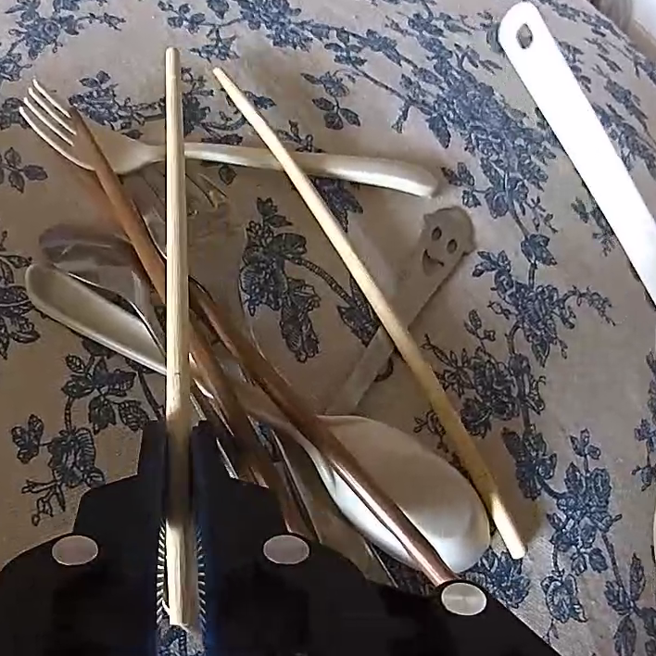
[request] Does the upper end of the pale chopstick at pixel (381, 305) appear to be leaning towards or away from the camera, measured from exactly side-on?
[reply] away
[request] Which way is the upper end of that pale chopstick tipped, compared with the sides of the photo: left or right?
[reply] left
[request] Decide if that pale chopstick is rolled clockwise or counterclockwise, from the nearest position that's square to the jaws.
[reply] counterclockwise
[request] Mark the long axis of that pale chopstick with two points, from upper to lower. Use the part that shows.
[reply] (215, 66) and (520, 559)
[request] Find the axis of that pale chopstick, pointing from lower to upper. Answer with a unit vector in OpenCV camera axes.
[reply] [-0.50, -0.84, 0.22]
